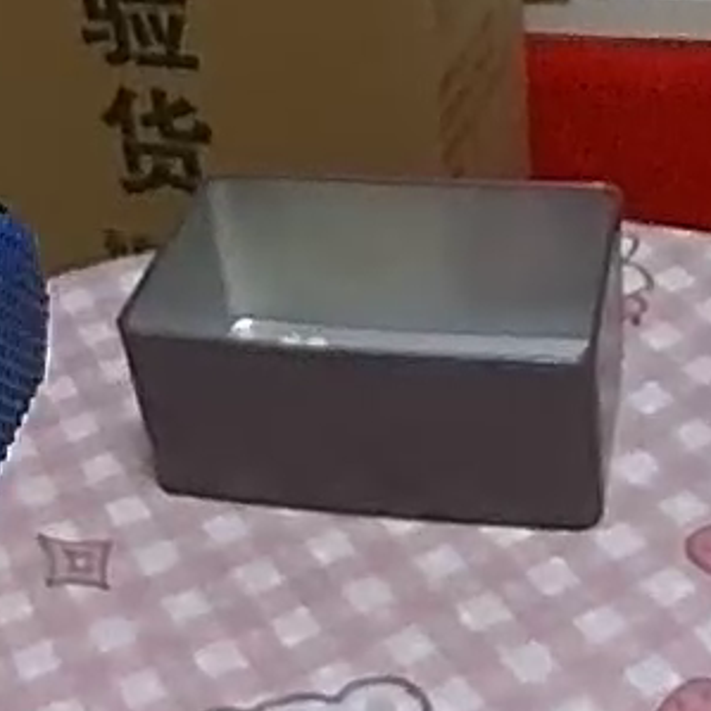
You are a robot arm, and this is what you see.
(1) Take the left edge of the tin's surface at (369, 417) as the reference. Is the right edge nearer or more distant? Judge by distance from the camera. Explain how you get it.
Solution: Normal (right, down, forward): (-0.22, 0.61, -0.76)
Result: nearer
